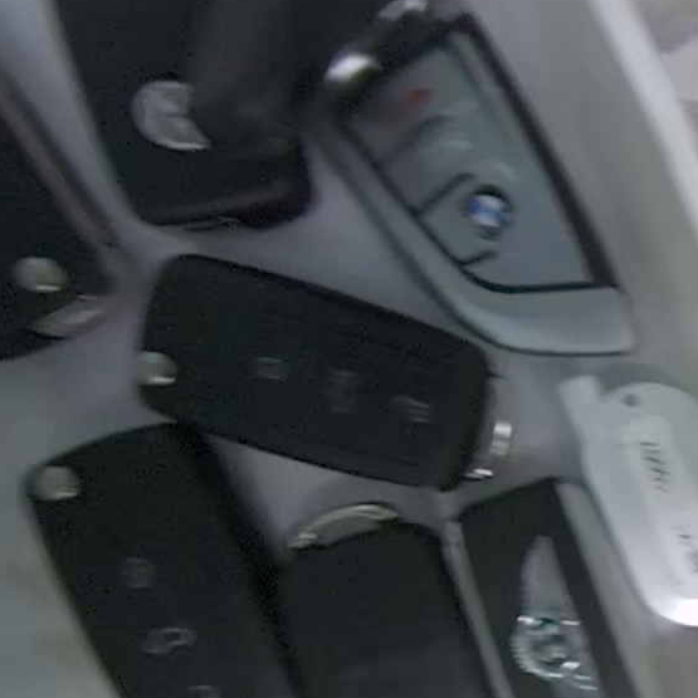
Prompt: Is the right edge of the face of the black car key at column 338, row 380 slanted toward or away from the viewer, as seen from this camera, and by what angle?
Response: Toward by 27°.

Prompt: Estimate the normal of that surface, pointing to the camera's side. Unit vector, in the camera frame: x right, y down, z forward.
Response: [-0.44, -0.12, -0.89]

